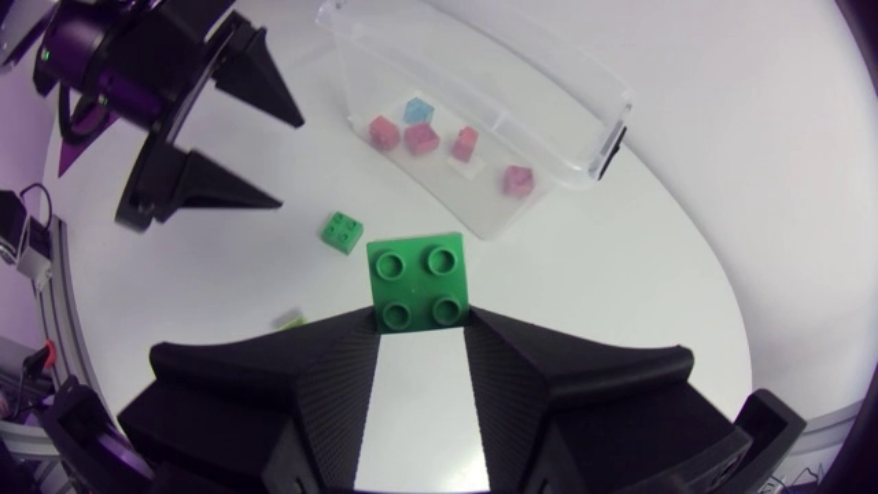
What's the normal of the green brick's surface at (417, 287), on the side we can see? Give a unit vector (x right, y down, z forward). (0.05, -0.05, -1.00)
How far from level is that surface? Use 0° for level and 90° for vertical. 21 deg
